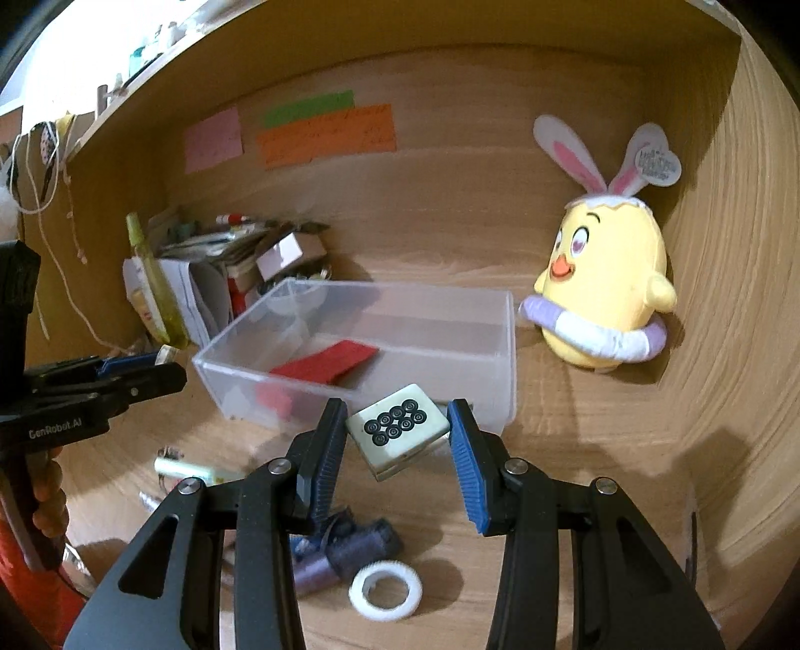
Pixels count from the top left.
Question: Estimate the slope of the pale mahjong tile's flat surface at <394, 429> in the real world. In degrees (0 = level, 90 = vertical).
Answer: 15°.

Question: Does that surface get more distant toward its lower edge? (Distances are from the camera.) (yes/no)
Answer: No.

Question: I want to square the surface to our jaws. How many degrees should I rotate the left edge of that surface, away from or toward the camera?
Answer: Turn it 7° toward the camera.

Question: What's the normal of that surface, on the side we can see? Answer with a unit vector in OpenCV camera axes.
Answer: x=-0.10, y=-0.68, z=-0.73

